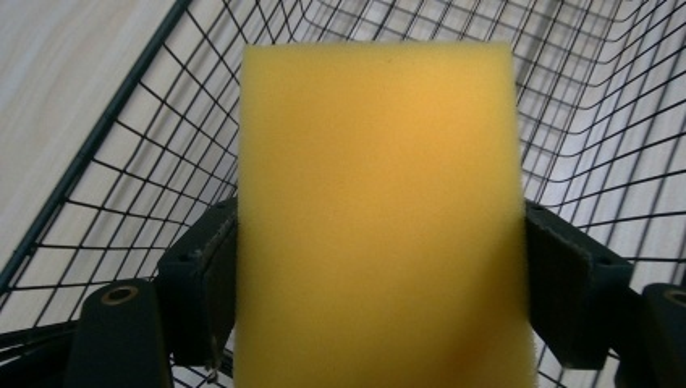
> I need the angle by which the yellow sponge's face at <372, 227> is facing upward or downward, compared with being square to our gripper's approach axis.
Up by 23 degrees
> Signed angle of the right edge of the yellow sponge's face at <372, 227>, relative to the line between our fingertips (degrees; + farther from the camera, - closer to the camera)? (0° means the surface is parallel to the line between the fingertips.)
1
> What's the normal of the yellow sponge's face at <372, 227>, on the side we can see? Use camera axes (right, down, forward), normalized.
x=0.01, y=-0.09, z=-1.00
